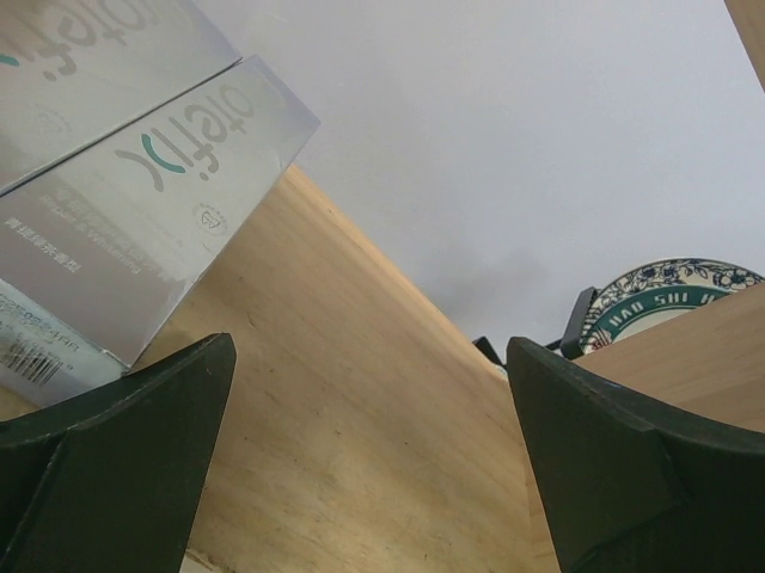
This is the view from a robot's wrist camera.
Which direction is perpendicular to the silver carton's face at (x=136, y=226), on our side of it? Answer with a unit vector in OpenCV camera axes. [0.74, -0.46, -0.49]
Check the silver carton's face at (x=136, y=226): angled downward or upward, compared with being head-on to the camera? up
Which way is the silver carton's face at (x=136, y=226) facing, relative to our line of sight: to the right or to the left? right
